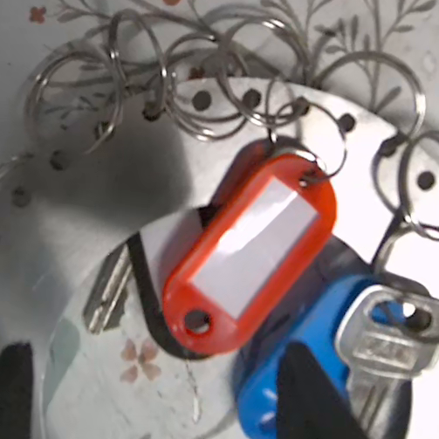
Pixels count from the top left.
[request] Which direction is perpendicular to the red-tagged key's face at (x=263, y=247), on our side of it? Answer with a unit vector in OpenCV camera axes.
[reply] [0.16, 0.32, -0.93]
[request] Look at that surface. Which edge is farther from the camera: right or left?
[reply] right
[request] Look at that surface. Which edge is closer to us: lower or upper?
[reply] upper
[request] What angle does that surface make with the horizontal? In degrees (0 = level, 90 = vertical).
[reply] 3°
